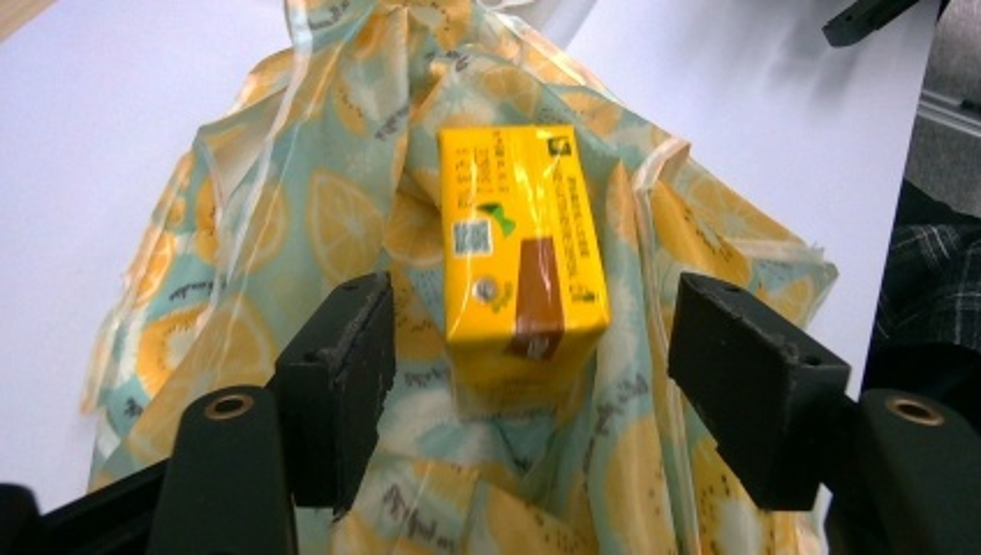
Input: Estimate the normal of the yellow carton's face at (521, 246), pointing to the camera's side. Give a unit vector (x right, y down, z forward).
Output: (0.04, -0.38, -0.92)
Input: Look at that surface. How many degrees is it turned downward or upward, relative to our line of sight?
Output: Up by 26°
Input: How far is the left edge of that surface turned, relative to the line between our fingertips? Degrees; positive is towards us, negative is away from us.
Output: 2
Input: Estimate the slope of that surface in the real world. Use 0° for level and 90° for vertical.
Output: 2°
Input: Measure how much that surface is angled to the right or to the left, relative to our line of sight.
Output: Right by 6°
